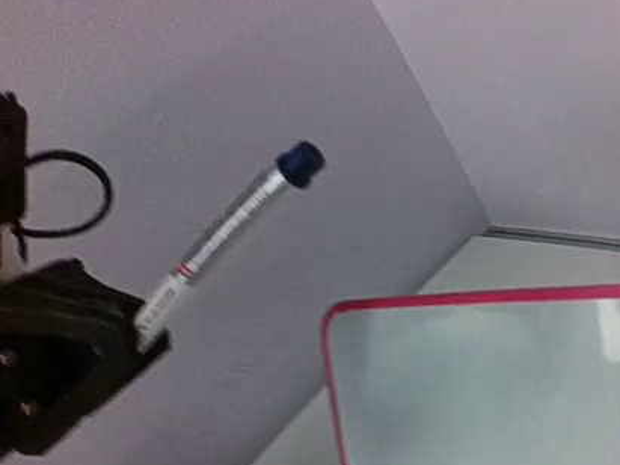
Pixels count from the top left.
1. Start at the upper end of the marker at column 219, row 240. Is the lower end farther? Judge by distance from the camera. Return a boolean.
true
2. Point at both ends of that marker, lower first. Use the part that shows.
column 130, row 340 and column 316, row 147
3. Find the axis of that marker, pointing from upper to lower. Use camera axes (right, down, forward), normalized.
[-0.67, 0.56, 0.50]
